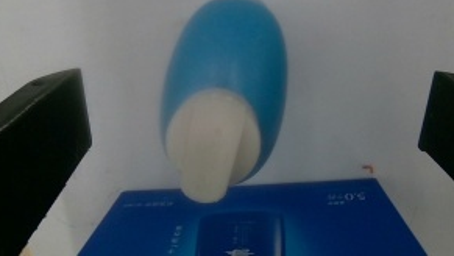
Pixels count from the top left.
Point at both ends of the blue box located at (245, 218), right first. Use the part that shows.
(416, 214) and (84, 220)
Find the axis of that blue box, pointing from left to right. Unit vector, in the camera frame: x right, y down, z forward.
x=0.99, y=-0.06, z=-0.13
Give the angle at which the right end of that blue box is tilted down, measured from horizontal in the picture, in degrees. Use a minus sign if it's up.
-1
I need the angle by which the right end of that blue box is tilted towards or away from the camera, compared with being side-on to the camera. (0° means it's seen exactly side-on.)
6° towards.
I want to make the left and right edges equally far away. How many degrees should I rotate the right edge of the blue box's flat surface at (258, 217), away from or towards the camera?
Turn it 6° away from the camera.
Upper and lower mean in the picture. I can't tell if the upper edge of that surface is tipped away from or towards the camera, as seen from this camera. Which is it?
Away.
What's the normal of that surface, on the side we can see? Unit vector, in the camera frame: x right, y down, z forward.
x=-0.10, y=-0.92, z=-0.39
